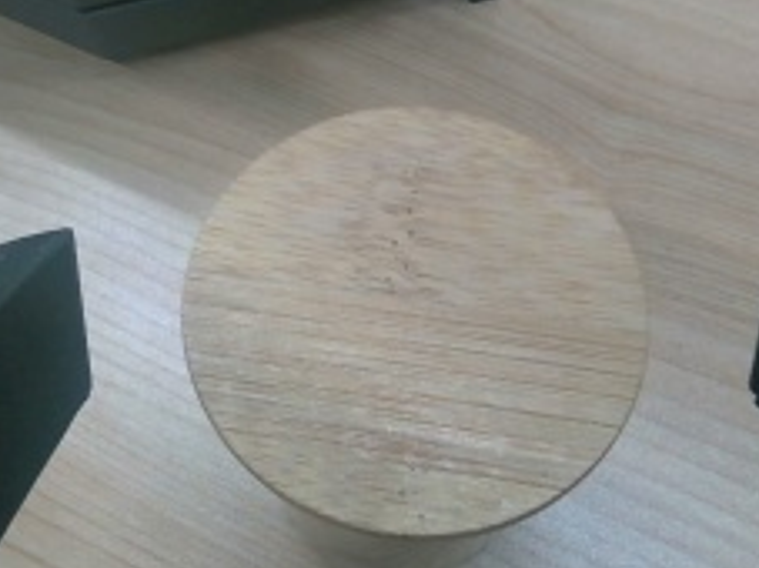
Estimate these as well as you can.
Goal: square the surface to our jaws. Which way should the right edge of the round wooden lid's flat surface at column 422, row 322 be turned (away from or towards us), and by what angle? turn it away from us by 1 deg
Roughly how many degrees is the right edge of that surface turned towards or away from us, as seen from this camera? away from us by 4 deg
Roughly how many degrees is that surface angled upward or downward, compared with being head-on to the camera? upward by 22 deg
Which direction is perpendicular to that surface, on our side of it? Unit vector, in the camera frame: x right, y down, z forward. (0.01, -0.43, -0.90)
